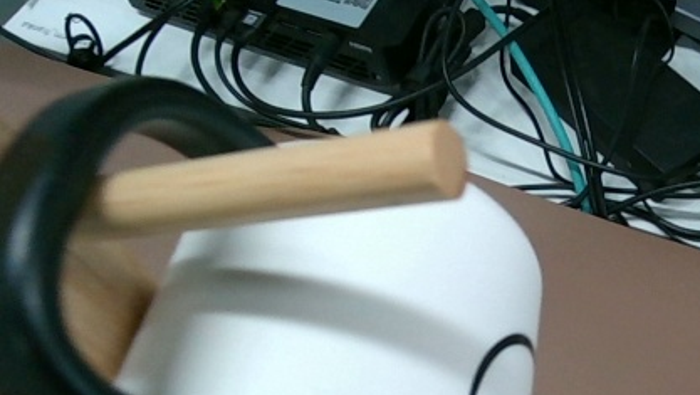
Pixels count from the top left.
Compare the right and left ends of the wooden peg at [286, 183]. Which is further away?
Left
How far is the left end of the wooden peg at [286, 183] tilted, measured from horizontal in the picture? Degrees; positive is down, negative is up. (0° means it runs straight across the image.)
8
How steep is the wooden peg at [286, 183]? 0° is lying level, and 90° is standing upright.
22 deg
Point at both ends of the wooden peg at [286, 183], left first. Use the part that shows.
[71, 214] and [466, 156]
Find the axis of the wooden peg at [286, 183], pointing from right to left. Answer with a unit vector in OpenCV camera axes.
x=-0.81, y=0.13, z=0.57
